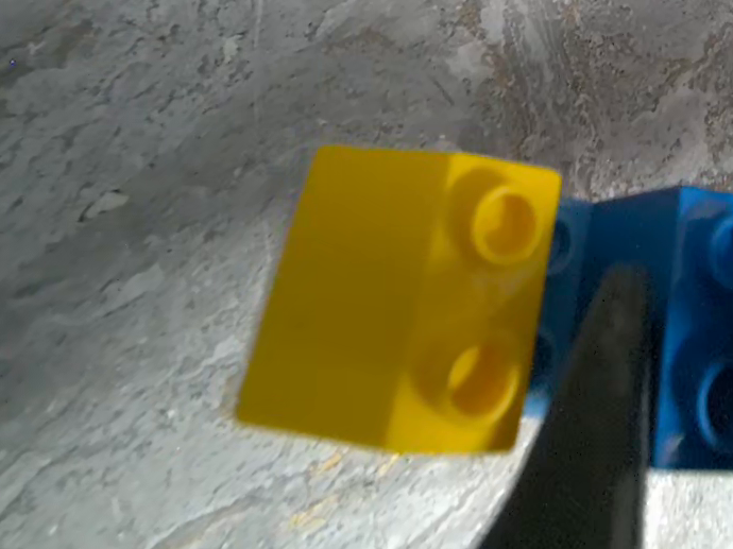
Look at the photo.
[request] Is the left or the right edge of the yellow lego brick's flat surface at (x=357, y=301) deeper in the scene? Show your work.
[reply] Normal (right, down, forward): x=-0.68, y=-0.10, z=-0.72
Result: left
